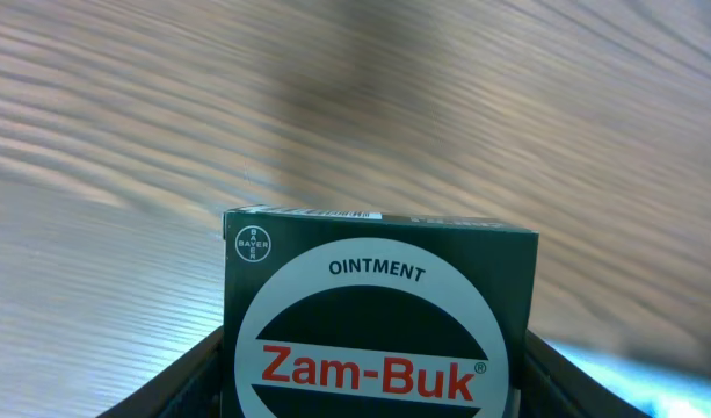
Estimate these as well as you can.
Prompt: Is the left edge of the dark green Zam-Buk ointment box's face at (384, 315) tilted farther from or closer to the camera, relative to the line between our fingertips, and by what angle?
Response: farther by 3°

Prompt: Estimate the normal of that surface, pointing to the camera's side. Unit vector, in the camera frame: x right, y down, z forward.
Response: [-0.06, 0.02, -1.00]

